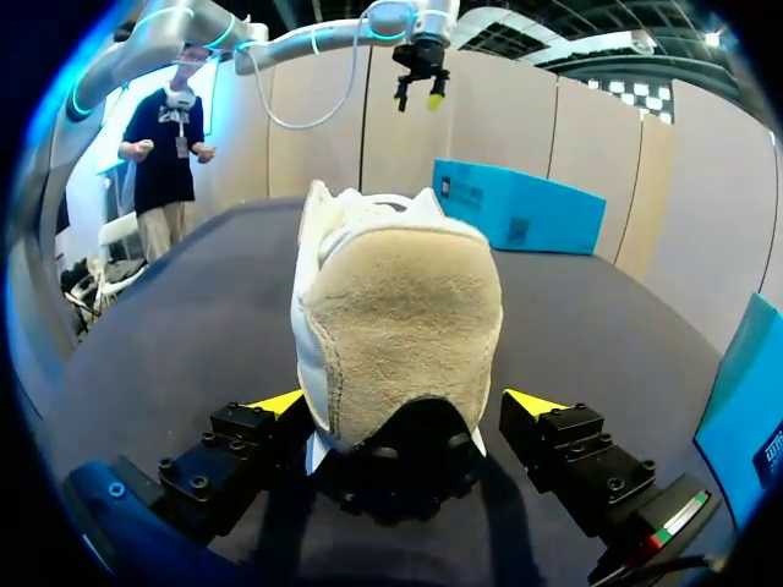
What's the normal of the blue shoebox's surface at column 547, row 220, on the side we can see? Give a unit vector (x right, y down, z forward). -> (0.19, 0.50, -0.85)
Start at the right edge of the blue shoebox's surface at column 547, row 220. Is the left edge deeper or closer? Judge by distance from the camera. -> closer
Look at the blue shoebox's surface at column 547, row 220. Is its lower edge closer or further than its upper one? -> further
